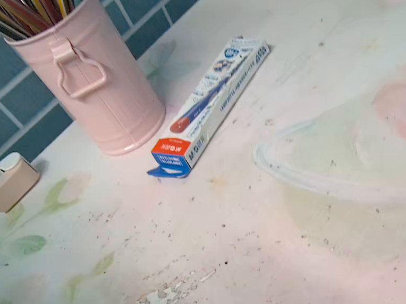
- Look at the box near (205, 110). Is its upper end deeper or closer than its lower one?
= deeper
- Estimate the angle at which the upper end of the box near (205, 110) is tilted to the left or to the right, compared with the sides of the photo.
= right by 34 deg
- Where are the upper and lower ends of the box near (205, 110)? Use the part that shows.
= (256, 32) and (157, 181)
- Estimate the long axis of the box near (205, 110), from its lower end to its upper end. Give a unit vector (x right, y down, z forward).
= [0.50, -0.68, 0.53]
